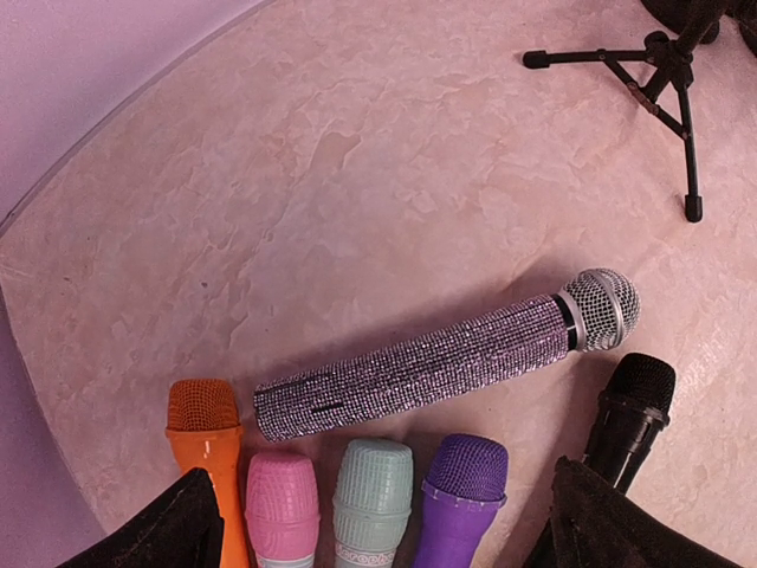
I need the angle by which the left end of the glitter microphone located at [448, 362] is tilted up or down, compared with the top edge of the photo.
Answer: Down by 18°.
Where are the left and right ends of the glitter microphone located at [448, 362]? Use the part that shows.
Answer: [256, 418] and [636, 293]
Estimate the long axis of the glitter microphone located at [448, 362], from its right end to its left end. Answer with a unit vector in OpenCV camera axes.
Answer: [-0.95, 0.31, 0.04]
